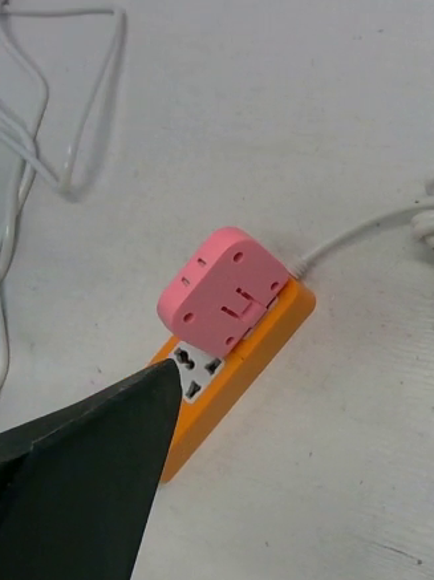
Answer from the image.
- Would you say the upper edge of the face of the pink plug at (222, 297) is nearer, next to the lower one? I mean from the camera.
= yep
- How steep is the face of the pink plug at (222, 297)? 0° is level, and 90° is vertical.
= 76°
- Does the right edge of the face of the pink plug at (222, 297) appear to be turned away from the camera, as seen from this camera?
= yep
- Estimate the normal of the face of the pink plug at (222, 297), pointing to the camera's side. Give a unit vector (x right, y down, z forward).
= [0.48, 0.50, -0.72]
